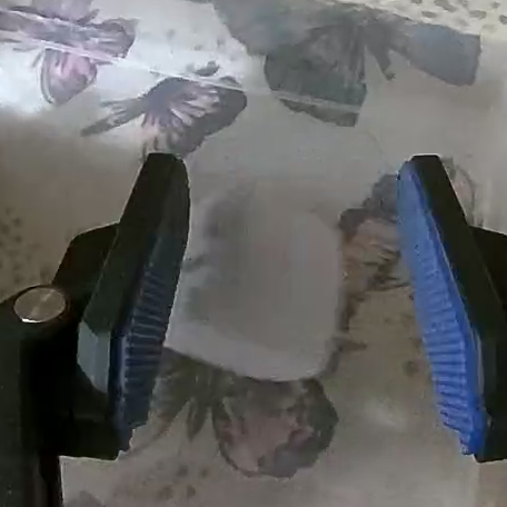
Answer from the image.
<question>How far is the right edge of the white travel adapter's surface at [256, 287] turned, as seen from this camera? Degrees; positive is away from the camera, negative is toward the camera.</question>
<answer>-2</answer>
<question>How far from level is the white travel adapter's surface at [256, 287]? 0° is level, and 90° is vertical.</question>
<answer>1°</answer>
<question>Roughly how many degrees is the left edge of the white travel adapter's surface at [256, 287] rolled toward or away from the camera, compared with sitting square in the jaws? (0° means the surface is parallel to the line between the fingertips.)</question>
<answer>0°</answer>
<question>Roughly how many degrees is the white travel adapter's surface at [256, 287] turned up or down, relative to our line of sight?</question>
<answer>23° up</answer>
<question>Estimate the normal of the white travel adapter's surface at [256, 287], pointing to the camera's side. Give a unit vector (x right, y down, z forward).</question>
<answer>x=-0.03, y=-0.44, z=-0.90</answer>
